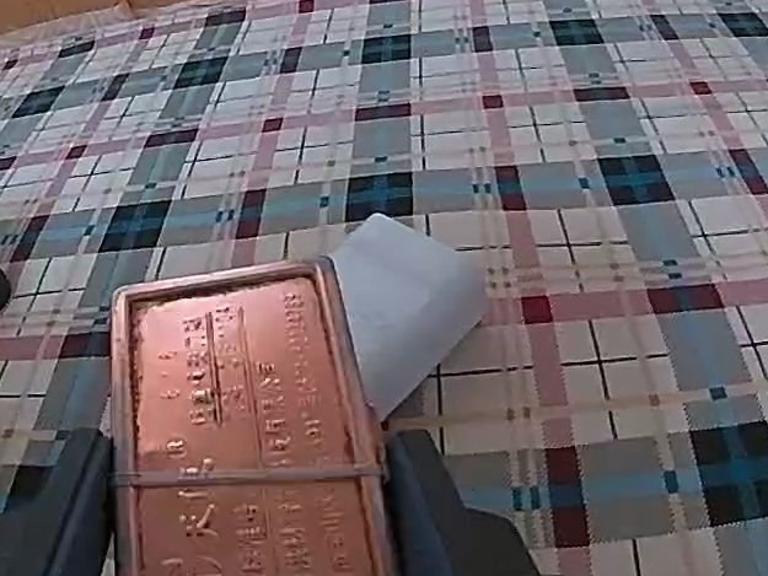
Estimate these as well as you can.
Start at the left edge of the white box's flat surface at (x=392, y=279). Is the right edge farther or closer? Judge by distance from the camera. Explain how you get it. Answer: Normal (right, down, forward): [-0.13, -0.68, -0.72]
Result: closer
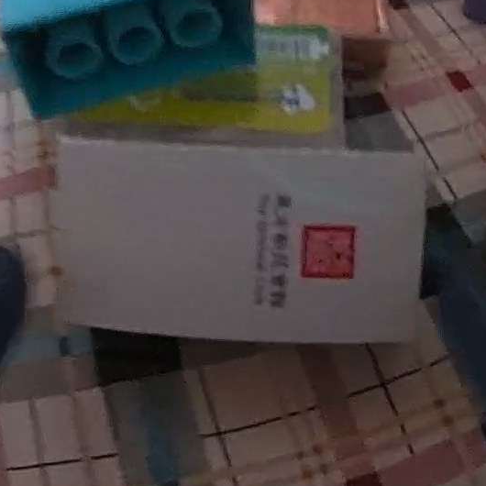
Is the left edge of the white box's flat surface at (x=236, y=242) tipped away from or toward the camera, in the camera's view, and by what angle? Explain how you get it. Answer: Normal (right, down, forward): [-0.02, 0.17, -0.98]
Result: away from the camera by 2°
